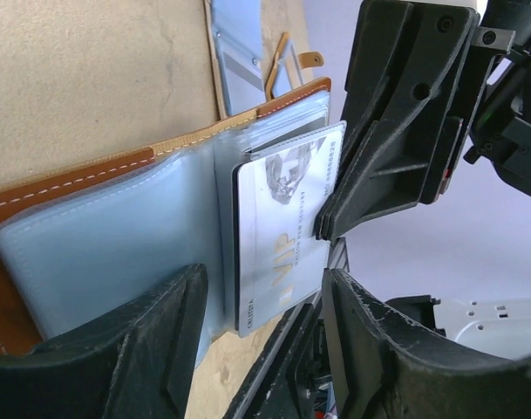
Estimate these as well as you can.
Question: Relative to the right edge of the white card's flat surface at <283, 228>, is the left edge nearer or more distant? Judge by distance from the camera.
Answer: nearer

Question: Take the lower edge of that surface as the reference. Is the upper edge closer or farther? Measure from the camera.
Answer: closer

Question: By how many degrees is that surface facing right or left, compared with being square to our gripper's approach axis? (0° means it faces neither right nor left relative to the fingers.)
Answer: 43 deg right

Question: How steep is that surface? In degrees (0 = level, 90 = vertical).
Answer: 37 deg

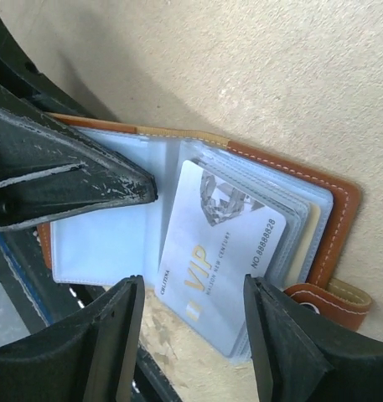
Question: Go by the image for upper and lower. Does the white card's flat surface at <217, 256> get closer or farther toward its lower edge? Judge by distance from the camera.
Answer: farther

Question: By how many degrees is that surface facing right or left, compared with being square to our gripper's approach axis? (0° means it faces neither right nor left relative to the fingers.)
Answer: 42 deg left

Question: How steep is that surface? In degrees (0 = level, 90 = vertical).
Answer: 3 deg

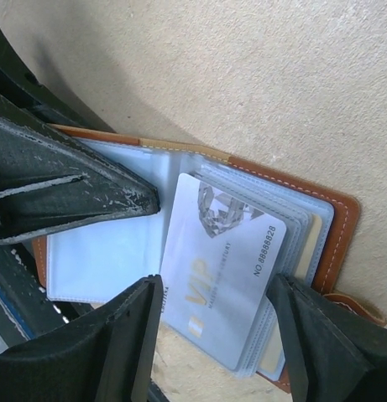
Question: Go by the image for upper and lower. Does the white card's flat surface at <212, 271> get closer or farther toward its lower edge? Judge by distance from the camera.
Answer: farther

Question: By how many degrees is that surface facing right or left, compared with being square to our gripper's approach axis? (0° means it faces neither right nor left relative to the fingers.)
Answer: 37 deg left

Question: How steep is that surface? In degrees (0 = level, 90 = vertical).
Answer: 2 deg

